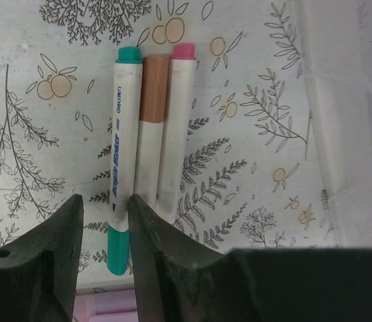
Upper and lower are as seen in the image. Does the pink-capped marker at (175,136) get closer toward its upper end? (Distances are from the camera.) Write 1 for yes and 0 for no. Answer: 1
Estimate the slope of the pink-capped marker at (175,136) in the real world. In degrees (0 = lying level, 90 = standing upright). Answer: 1 deg
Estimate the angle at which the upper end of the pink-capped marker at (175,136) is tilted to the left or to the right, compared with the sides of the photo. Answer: 6 deg right
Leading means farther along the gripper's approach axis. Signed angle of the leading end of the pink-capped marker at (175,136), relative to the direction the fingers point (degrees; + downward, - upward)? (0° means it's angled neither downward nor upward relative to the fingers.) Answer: -61
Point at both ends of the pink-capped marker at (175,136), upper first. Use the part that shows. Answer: (185,43) and (165,223)
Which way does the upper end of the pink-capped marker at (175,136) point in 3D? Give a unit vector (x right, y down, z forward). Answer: x=0.12, y=-0.94, z=-0.33
